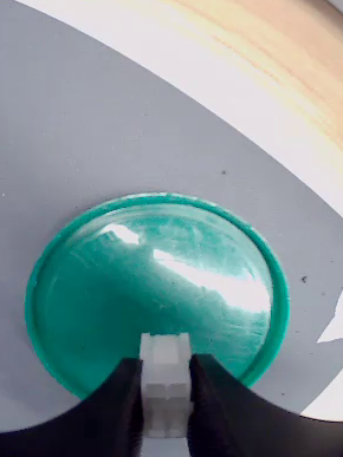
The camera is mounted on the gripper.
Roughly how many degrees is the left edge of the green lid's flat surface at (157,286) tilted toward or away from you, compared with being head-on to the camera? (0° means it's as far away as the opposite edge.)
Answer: 2 deg toward me.
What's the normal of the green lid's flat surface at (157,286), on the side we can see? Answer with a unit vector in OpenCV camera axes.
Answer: [0.08, 0.07, -0.99]
